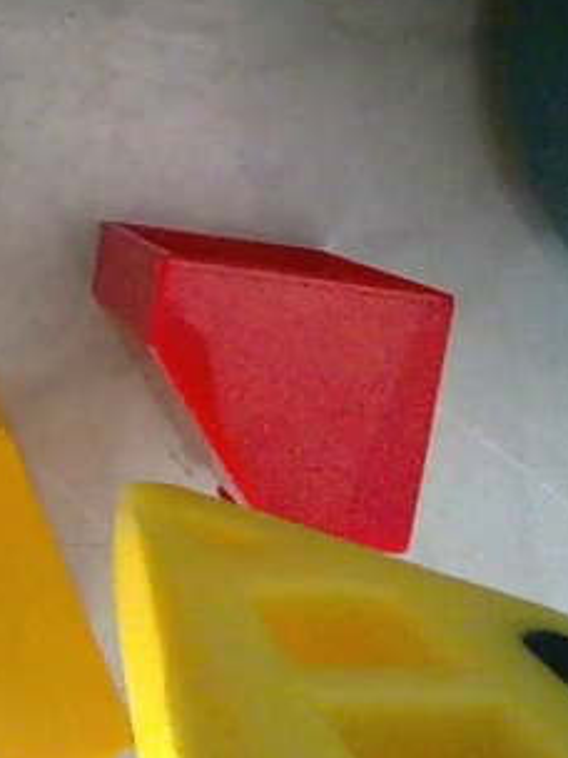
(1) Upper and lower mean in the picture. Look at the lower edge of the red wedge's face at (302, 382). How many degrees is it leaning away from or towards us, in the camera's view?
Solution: 17 degrees away
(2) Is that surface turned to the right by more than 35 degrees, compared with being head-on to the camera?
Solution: No
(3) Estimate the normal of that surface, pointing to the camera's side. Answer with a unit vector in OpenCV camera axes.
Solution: [0.35, 0.26, -0.90]
